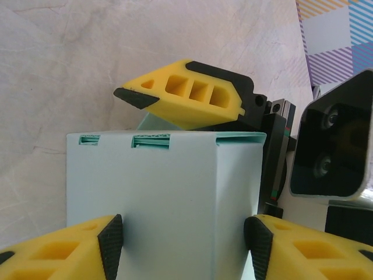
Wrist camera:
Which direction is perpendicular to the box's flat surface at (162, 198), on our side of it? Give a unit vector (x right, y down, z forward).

[-0.61, -0.04, -0.79]

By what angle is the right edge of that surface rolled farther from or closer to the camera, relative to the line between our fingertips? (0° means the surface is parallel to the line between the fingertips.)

39° closer

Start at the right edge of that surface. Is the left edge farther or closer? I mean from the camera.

farther

